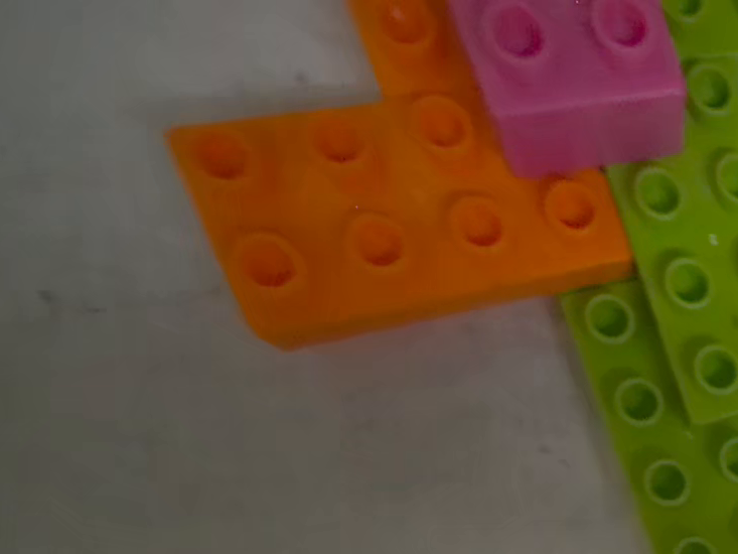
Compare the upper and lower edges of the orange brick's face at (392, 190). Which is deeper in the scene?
The upper edge
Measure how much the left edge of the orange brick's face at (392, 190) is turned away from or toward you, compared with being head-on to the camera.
14° away from me
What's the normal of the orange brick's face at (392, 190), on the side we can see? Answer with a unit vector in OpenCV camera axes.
[-0.27, -0.27, -0.92]
